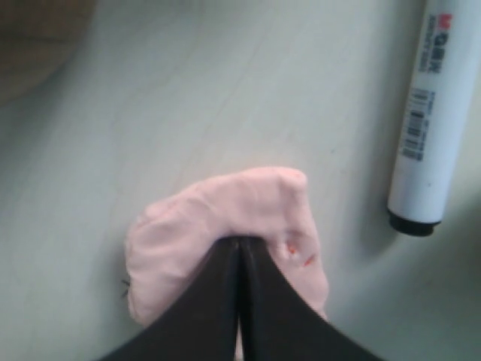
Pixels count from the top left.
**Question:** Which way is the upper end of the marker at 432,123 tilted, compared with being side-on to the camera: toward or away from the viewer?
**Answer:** toward

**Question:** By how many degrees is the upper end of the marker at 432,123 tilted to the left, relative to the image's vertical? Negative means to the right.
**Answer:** -10

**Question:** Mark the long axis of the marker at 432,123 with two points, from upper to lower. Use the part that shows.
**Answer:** 455,0 and 412,235

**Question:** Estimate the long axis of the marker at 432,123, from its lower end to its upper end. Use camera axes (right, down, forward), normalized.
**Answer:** x=0.01, y=-0.93, z=-0.37

